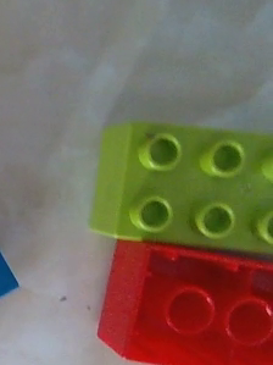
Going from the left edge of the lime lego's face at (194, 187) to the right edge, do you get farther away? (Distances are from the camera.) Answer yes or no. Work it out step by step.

Normal (right, down, forward): [0.40, 0.02, -0.92]
Result: yes

